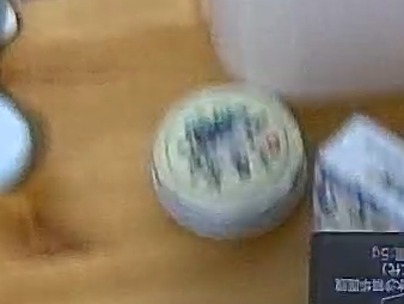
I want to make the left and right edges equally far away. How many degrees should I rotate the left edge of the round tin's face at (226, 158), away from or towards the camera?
Turn it 3 deg towards the camera
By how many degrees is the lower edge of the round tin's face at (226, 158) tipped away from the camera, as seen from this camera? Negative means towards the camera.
-30
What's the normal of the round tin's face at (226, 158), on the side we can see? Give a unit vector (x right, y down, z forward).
[-0.07, -0.51, -0.86]
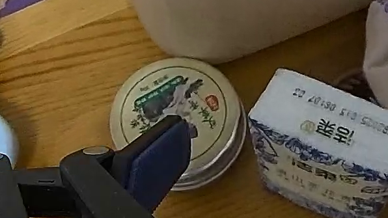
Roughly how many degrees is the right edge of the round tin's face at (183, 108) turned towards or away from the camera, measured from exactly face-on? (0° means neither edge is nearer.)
10 deg towards
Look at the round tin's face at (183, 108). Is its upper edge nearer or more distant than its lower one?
More distant
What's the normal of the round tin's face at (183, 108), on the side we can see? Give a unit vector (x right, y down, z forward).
[-0.14, -0.42, -0.89]
